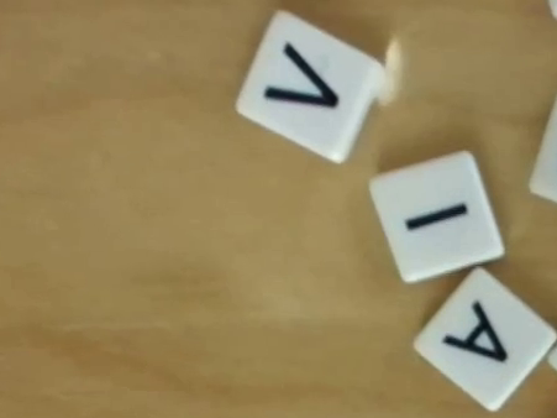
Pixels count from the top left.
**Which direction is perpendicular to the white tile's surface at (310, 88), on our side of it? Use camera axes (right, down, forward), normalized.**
x=-0.37, y=-0.07, z=-0.92

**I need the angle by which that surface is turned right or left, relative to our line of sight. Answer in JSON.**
{"direction": "left", "degrees": 20}

